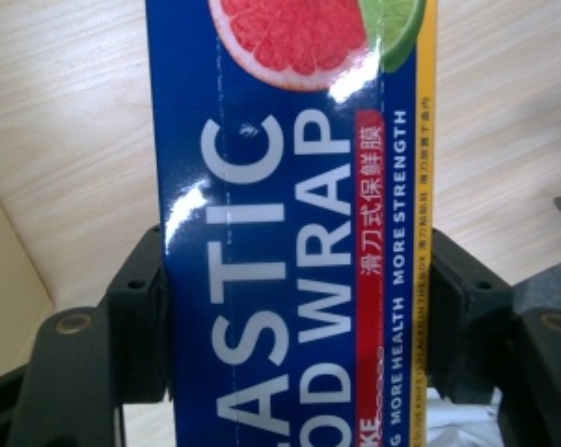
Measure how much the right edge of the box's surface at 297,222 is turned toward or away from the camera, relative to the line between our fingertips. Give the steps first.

Normal (right, down, forward): (0.10, 0.13, -0.99)
Line between the fingertips: (1.00, 0.00, 0.07)
Result: 1 deg away from the camera

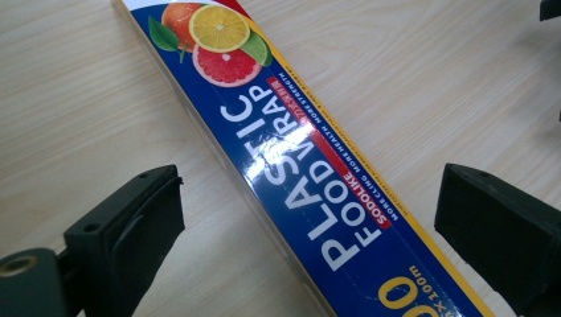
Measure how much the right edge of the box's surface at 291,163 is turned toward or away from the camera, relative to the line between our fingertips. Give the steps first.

Normal (right, down, forward): (0.10, -0.35, -0.93)
Line between the fingertips: (1.00, 0.00, 0.00)
Result: 6 deg away from the camera

